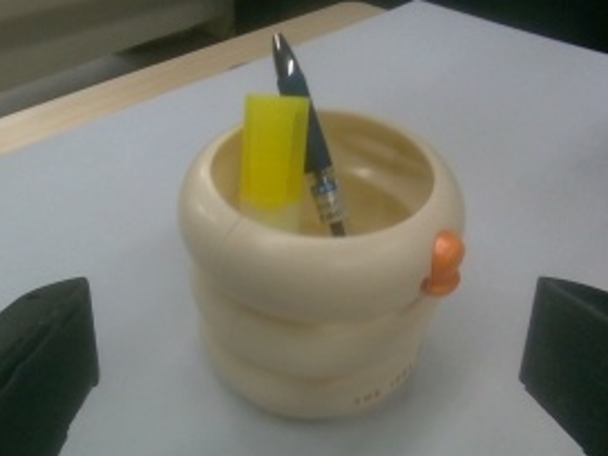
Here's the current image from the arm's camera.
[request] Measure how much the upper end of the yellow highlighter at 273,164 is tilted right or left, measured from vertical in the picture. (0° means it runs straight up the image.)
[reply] Right by 4°.
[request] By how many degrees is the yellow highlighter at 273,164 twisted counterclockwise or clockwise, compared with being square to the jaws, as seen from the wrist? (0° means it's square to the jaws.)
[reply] Clockwise by 4°.
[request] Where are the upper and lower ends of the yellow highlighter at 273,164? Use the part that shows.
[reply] 279,95 and 269,230
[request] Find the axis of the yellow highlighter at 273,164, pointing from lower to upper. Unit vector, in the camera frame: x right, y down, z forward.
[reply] x=0.09, y=-0.98, z=-0.19
